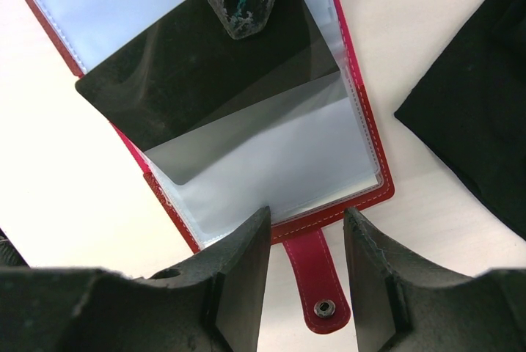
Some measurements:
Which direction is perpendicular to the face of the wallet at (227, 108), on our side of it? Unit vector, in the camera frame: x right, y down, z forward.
x=0.05, y=0.45, z=-0.89
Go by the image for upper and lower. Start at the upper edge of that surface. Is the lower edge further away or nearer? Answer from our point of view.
further away
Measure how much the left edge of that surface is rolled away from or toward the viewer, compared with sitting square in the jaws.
toward by 11 degrees
